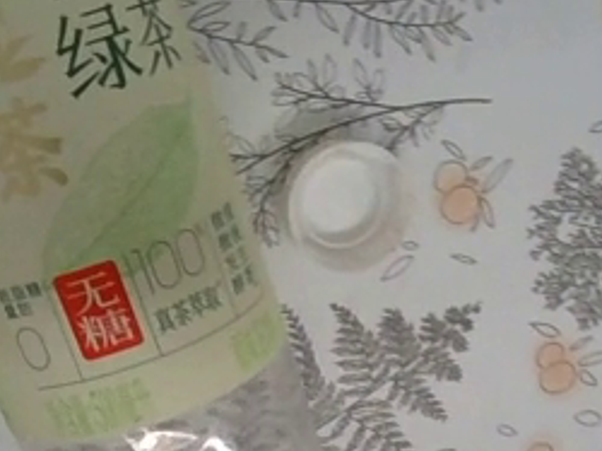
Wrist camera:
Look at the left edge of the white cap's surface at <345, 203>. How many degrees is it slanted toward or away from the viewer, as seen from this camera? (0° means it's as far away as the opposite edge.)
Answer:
14° toward
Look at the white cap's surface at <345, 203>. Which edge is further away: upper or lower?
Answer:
lower
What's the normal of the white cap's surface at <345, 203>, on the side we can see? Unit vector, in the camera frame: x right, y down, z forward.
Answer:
x=0.19, y=0.33, z=-0.92
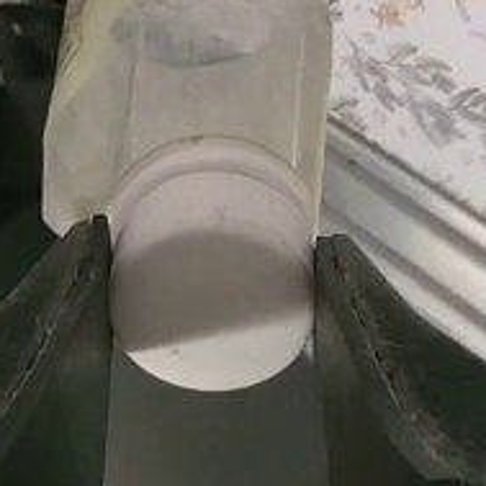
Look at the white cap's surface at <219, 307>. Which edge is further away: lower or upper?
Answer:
lower
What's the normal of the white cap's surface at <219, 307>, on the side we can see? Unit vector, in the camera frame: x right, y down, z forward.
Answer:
x=0.06, y=0.44, z=-0.89
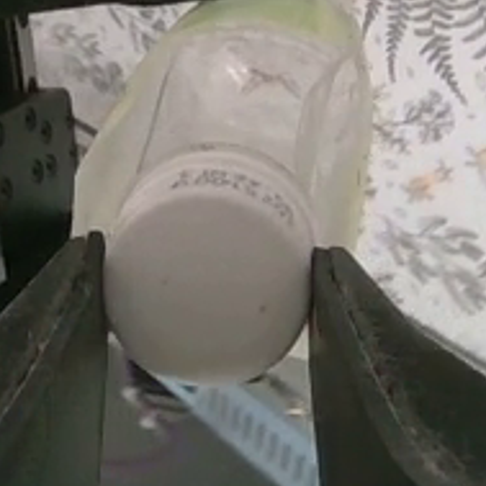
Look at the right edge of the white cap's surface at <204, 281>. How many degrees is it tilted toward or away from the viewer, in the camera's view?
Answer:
4° toward
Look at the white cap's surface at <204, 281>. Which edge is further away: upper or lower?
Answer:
lower
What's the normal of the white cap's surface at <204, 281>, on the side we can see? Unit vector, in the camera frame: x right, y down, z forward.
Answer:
x=-0.02, y=0.30, z=-0.95
